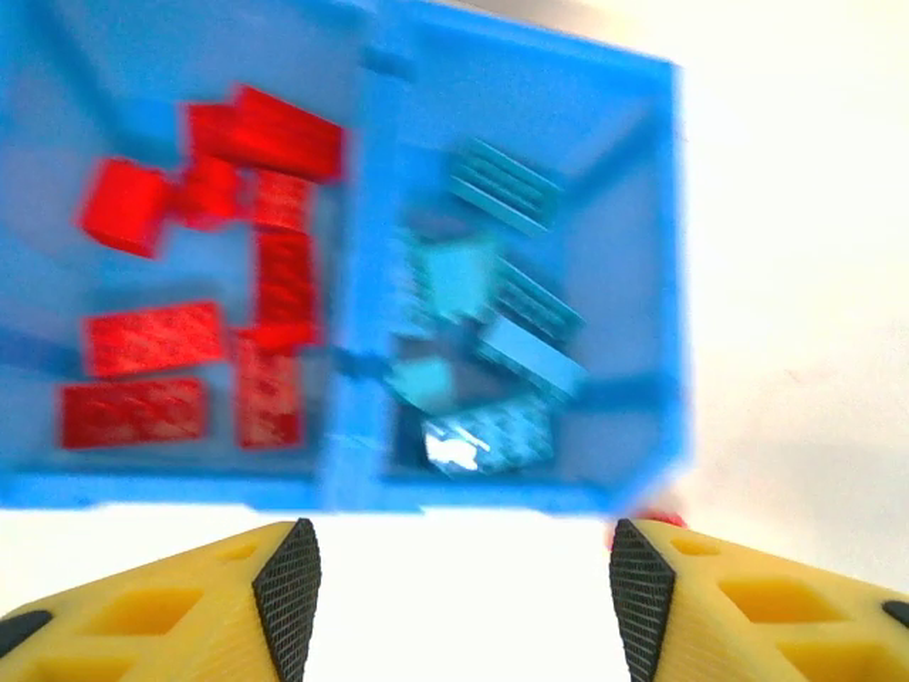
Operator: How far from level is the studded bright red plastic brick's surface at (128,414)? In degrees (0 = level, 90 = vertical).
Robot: 3°
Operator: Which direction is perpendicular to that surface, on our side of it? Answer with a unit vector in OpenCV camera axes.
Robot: (0.30, -0.17, -0.94)
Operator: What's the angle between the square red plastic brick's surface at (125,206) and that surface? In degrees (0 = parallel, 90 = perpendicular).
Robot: 4°
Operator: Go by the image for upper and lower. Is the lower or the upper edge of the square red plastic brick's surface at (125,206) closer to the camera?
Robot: the lower edge
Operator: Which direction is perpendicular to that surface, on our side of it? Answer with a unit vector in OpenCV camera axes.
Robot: (0.27, -0.11, -0.96)
